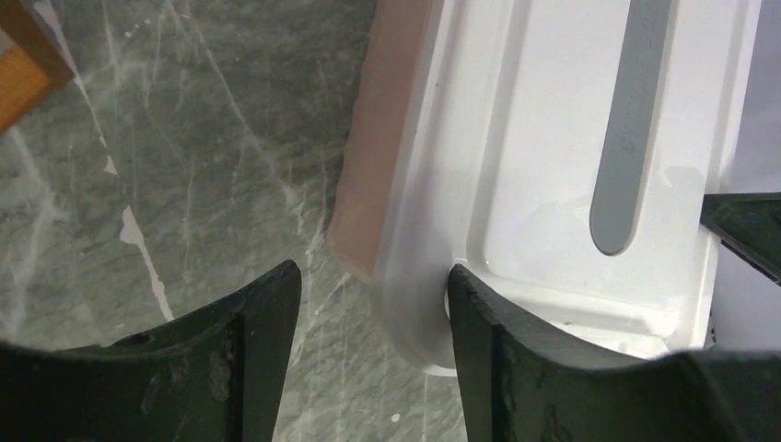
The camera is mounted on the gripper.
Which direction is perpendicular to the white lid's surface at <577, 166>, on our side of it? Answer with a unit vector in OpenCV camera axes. x=0.41, y=0.04, z=-0.91
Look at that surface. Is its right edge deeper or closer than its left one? deeper
